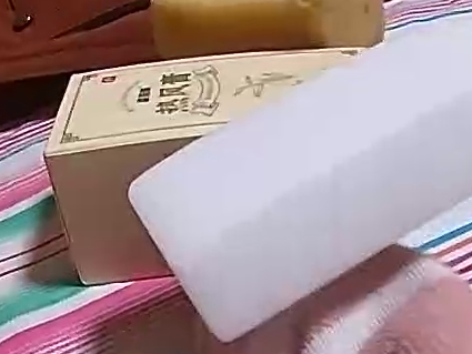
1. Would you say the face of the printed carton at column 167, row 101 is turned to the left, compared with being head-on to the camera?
Yes
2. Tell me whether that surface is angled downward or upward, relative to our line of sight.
Up
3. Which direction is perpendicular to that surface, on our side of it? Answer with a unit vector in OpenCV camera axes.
[-0.08, -0.81, -0.58]
